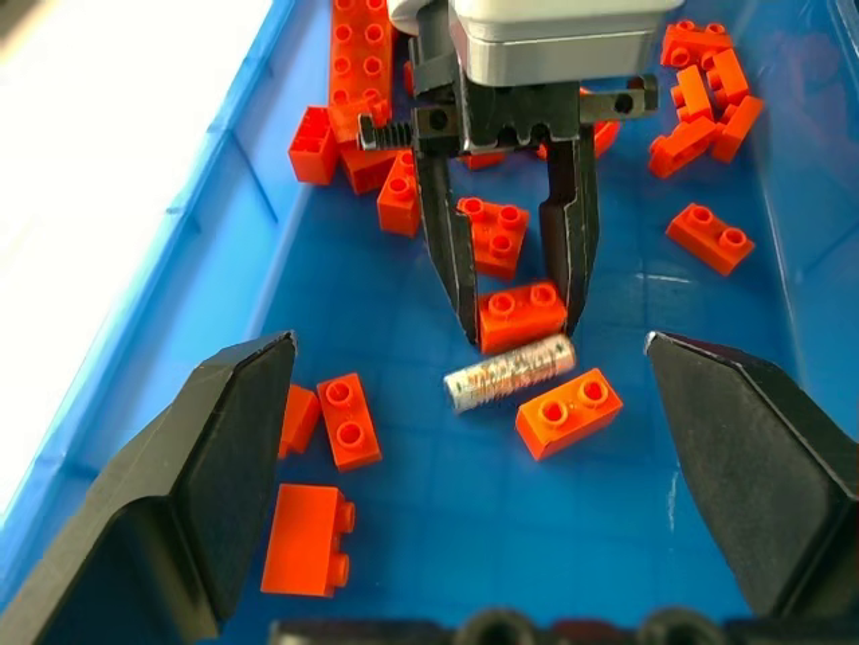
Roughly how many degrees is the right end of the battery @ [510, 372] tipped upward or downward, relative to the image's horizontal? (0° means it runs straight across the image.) 21 degrees up
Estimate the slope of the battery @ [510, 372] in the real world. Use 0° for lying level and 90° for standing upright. 5 degrees
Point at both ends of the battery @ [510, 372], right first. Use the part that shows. [573, 348] and [449, 395]
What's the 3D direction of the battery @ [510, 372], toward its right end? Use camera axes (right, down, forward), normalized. x=0.94, y=-0.34, z=0.06
